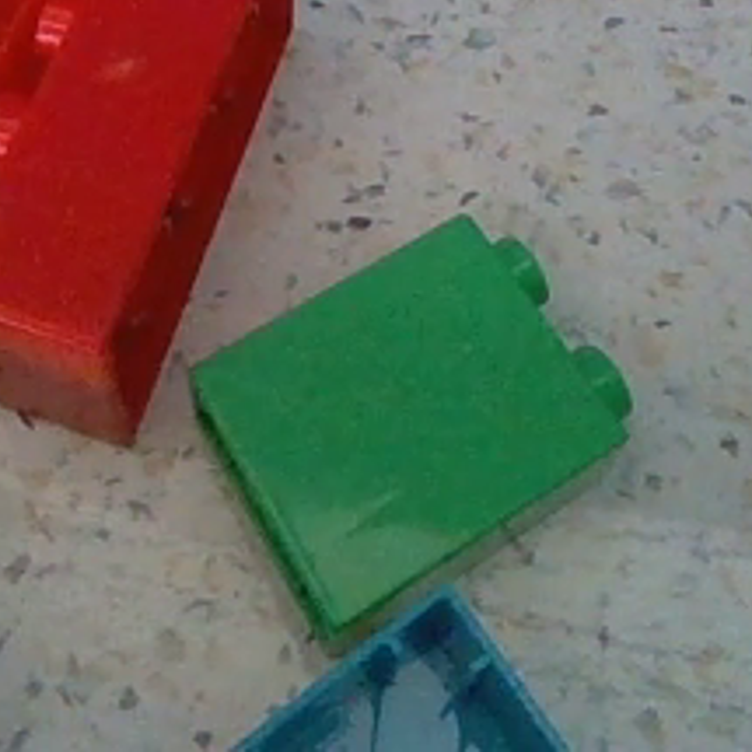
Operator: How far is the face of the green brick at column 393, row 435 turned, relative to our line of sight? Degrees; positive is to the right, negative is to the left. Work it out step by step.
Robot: Normal (right, down, forward): (0.05, -0.32, -0.95)
Result: 4
